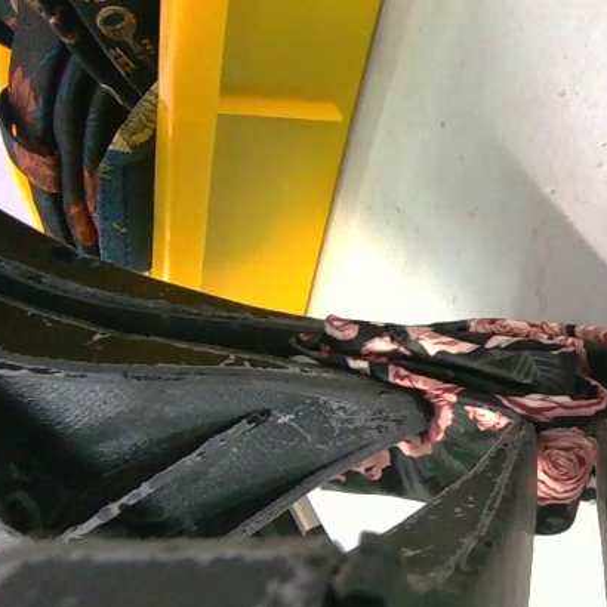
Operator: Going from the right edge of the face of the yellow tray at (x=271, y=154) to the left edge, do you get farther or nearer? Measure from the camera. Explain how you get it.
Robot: Normal (right, down, forward): [0.56, 0.63, -0.53]
Result: Nearer.
